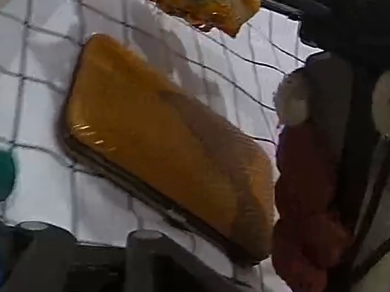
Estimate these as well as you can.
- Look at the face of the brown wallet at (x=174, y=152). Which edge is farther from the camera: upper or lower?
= the upper edge
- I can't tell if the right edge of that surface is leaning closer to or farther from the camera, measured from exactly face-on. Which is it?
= farther from the camera
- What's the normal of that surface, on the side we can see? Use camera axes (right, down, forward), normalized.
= x=0.66, y=-0.44, z=-0.61
